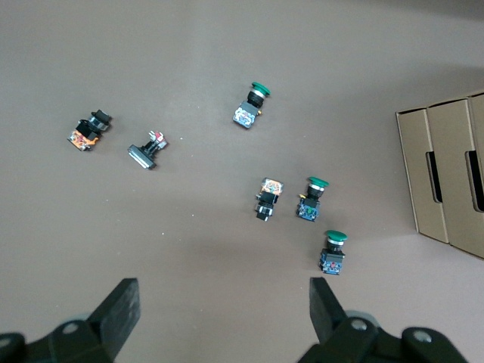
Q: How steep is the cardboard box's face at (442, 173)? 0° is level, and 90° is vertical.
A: 89 degrees
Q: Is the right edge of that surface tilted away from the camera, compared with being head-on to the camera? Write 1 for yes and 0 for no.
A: 0
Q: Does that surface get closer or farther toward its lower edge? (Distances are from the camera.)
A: Farther
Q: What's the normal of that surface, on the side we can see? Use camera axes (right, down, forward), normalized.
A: (-0.97, 0.23, -0.02)
